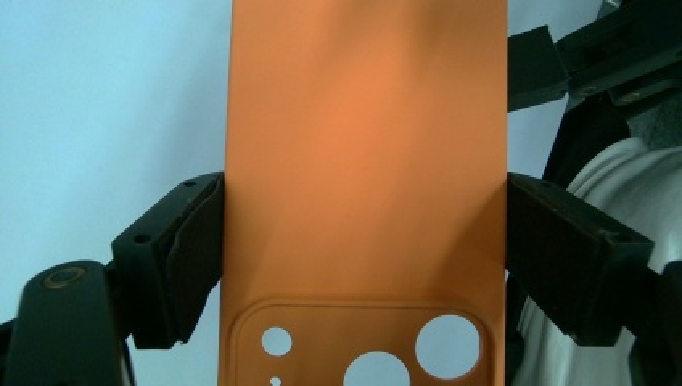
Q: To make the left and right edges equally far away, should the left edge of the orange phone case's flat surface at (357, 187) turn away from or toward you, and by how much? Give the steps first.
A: Normal (right, down, forward): [0.01, -0.04, -1.00]
Result: Turn it 3° away from me
